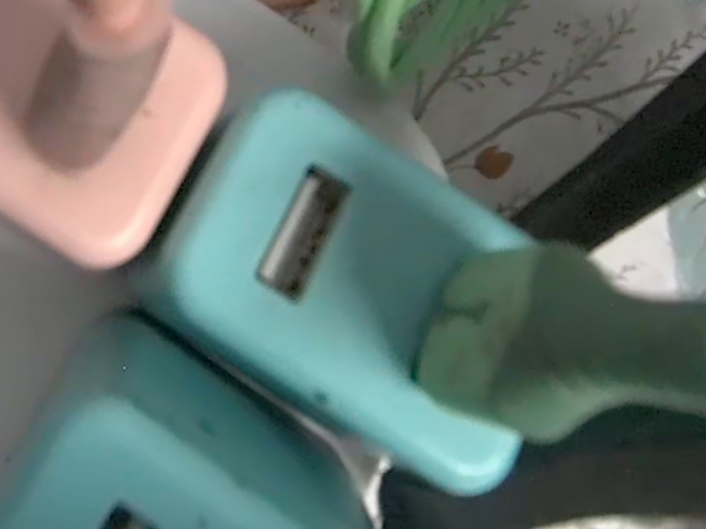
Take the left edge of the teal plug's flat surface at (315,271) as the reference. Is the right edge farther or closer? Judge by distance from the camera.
Farther
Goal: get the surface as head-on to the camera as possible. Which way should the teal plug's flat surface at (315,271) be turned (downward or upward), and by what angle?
Turn it 2 degrees up
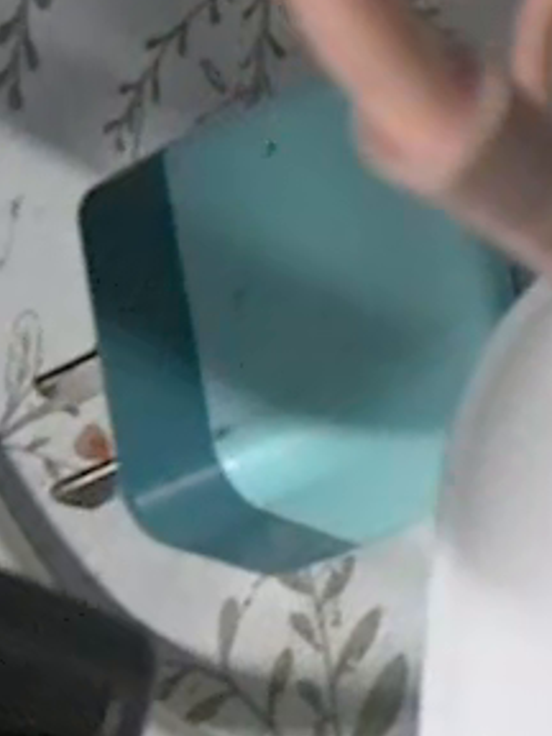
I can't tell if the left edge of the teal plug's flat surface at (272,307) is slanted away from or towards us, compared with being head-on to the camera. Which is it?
Away
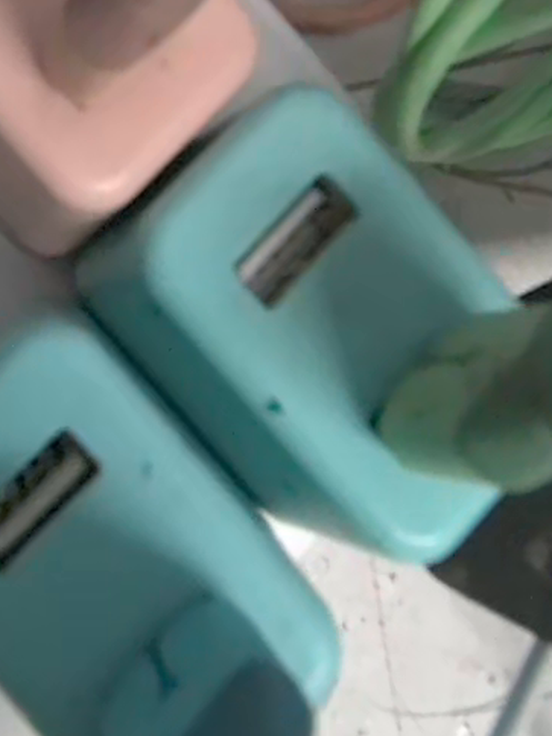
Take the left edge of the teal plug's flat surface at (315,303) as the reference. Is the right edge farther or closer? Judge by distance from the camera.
Farther
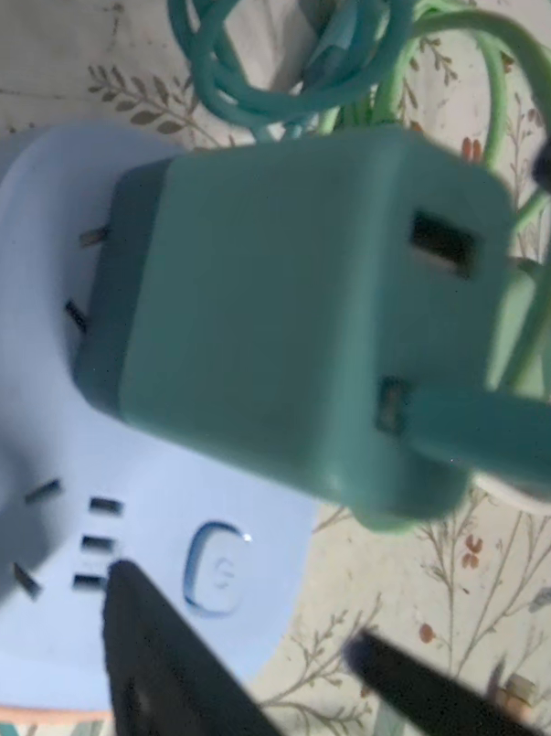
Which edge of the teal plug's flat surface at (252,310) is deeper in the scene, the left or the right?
Left
